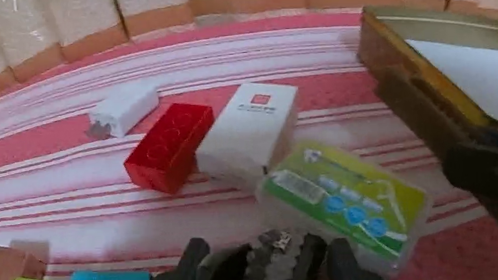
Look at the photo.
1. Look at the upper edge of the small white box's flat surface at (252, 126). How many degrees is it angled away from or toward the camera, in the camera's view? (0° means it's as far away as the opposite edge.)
away by 50°
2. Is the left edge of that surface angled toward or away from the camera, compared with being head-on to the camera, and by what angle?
away by 6°
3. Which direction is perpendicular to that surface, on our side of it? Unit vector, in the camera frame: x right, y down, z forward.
x=-0.08, y=-0.74, z=-0.67
